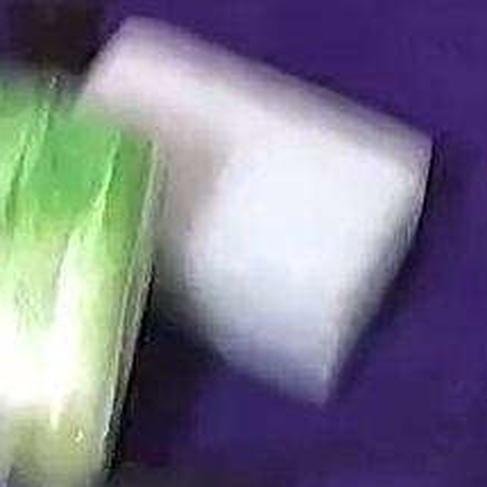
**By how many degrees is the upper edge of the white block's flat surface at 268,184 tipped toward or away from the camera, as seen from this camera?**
34° away from the camera

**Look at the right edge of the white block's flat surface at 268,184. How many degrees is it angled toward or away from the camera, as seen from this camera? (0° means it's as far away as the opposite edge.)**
2° away from the camera

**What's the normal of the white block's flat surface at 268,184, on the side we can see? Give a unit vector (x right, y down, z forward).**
[0.01, -0.52, -0.85]

